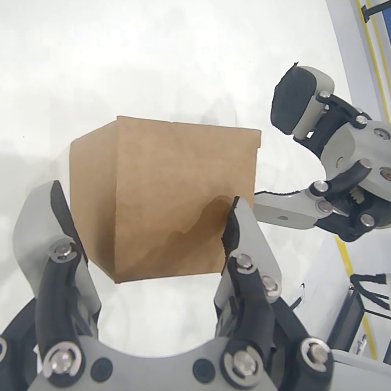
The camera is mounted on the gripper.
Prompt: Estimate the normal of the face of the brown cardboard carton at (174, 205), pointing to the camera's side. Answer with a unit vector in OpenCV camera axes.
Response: (0.48, 0.15, -0.86)

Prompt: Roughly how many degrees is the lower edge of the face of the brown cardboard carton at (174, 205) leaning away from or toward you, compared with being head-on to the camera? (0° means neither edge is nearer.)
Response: away from me by 12 deg

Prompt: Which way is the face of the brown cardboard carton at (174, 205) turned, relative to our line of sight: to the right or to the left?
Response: to the right

